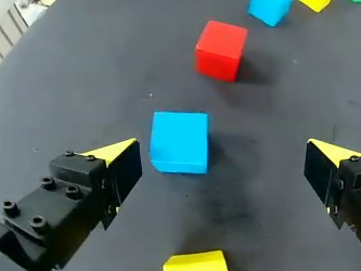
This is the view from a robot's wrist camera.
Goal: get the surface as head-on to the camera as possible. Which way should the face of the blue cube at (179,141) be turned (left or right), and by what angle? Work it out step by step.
Normal (right, down, forward): x=-0.12, y=-0.30, z=-0.95
Result: turn it 8° right
